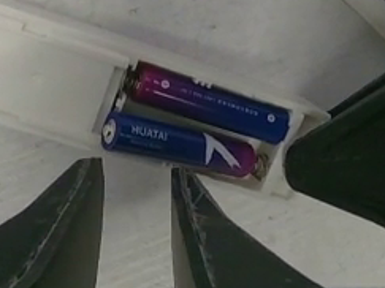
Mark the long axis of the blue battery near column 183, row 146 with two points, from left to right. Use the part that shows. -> column 102, row 128 and column 264, row 165
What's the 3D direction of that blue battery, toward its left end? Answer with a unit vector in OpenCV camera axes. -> [-0.89, -0.21, -0.42]
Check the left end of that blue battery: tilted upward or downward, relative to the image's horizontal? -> Up.
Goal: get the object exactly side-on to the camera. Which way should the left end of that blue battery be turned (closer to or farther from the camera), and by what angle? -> Turn it 24° farther from the camera.
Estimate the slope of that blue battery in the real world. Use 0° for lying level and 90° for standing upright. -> 7°.
